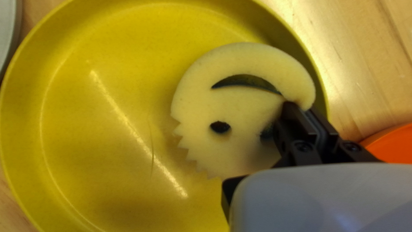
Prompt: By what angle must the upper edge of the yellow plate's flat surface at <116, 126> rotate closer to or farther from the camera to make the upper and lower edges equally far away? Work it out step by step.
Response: Normal (right, down, forward): x=0.10, y=0.18, z=-0.98
Result: Turn it 13 degrees farther from the camera.

